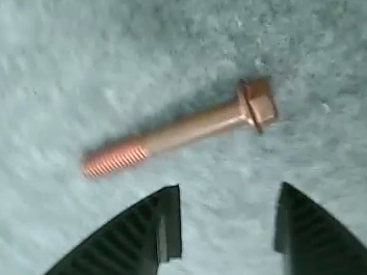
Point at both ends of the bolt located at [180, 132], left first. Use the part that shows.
[81, 170] and [276, 96]

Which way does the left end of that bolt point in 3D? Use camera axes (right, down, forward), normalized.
(-0.89, 0.33, 0.31)

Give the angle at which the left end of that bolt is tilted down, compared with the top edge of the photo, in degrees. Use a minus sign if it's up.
21

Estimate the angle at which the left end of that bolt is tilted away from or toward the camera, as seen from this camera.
19 degrees away from the camera.

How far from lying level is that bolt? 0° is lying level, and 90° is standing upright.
5 degrees.

